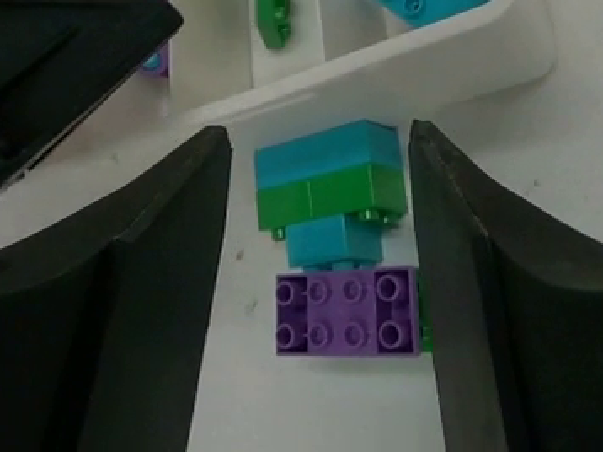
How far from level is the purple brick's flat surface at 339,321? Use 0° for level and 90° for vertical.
3°
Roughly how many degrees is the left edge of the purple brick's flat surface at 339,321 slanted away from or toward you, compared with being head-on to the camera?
30° away from me
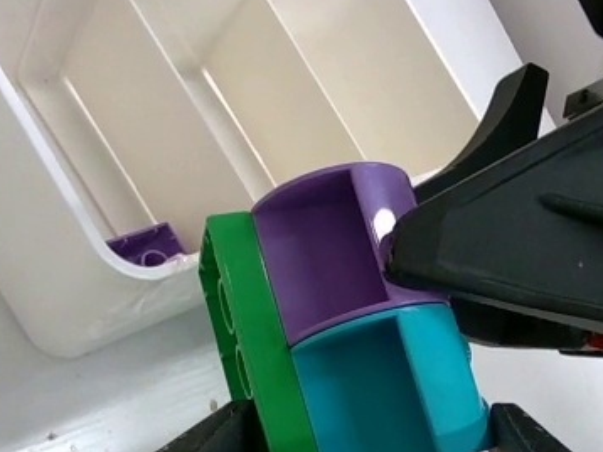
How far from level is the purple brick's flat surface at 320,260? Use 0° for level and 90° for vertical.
53°
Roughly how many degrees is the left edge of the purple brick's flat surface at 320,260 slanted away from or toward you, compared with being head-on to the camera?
15° away from me
